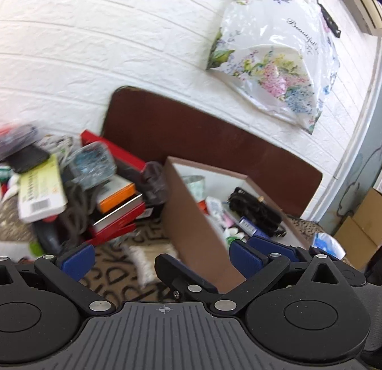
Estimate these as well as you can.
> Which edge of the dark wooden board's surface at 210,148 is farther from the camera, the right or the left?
Right.
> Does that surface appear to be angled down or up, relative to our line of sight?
Down.
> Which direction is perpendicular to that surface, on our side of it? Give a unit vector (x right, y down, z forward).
[0.35, 0.50, -0.79]
